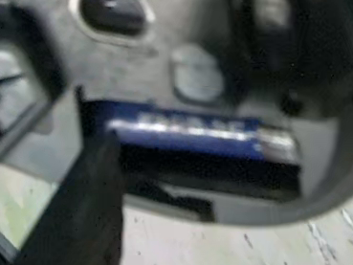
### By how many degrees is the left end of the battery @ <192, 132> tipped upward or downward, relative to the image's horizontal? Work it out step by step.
Ends: left <85, 118>; right <299, 147>
Result: Up by 8 degrees

